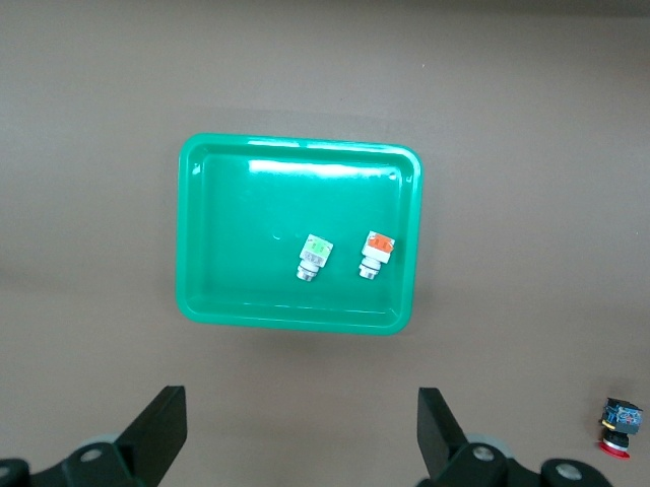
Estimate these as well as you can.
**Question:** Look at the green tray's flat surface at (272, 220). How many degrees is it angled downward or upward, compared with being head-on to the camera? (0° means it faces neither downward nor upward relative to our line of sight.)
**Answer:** downward by 2 degrees

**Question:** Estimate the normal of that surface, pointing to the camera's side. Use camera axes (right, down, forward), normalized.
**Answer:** (-0.03, 0.09, -1.00)

